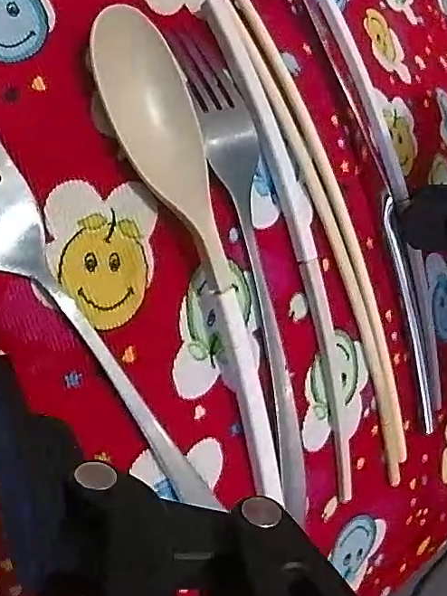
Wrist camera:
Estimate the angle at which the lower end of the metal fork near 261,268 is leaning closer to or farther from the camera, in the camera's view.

7° farther

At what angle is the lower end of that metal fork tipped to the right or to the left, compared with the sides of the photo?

12° right

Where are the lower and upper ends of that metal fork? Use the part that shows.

290,518 and 186,26

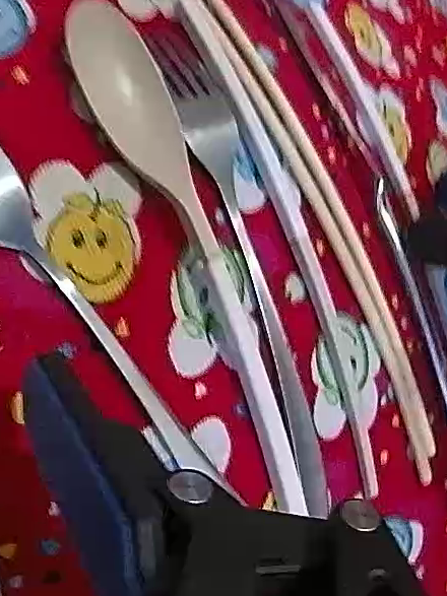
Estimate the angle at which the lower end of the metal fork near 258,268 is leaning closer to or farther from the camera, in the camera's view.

3° closer

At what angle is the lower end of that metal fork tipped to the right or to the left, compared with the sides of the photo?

17° right

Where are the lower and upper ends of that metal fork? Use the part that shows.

314,519 and 160,28

